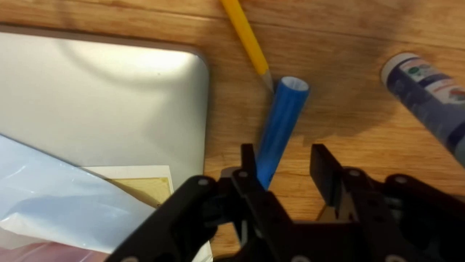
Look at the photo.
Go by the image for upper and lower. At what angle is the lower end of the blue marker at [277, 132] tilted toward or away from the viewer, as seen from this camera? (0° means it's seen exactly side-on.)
away by 35°

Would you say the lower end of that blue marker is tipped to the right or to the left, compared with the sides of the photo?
left

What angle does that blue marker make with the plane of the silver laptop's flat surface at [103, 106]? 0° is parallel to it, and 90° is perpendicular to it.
2°

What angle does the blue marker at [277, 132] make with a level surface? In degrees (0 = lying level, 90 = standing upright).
1°

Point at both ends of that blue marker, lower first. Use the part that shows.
[258, 186] and [298, 78]

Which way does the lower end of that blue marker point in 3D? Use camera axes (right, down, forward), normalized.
[-0.19, 0.79, 0.58]

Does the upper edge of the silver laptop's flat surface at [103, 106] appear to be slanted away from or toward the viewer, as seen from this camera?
toward

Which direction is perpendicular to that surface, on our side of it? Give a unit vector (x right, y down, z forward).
[0.04, 0.57, -0.82]

